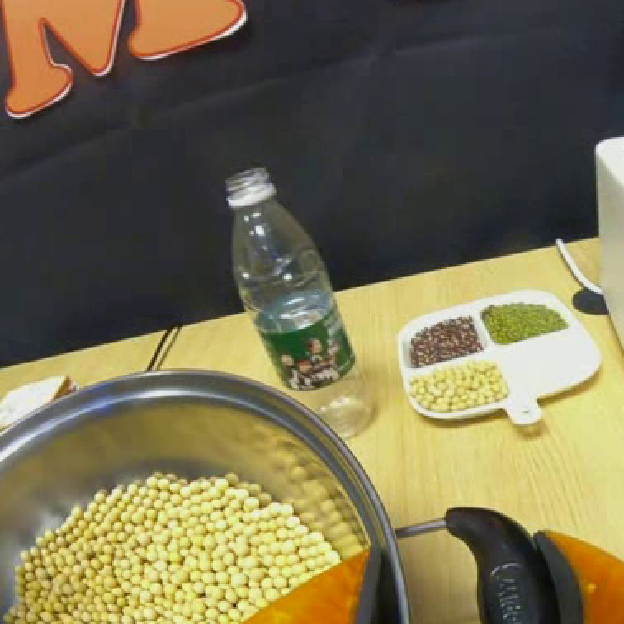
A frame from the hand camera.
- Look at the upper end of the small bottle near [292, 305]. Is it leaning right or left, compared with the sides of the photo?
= Left.
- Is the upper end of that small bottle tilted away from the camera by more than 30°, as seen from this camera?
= No.
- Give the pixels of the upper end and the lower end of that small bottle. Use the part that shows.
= [246, 170] and [346, 438]
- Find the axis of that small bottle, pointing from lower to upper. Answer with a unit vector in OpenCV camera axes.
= [-0.30, -0.91, -0.30]
